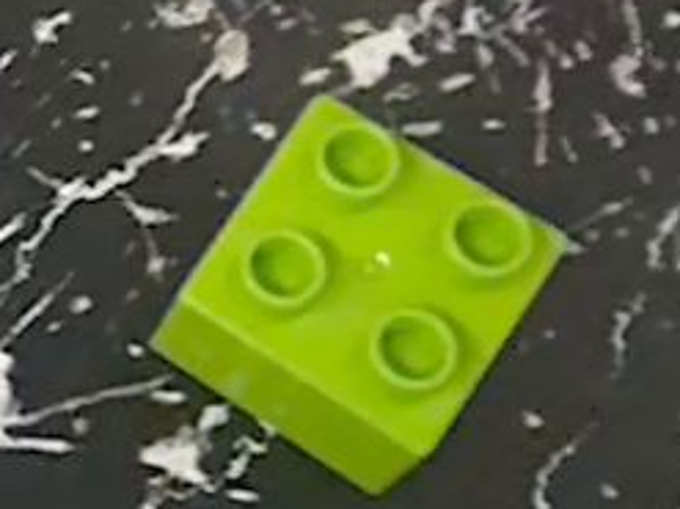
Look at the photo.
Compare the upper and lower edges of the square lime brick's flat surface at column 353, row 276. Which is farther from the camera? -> upper
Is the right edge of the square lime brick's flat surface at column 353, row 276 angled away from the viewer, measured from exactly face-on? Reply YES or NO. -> YES
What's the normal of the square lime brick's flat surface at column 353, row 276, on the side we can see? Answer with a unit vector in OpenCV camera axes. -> [0.25, -0.28, -0.92]
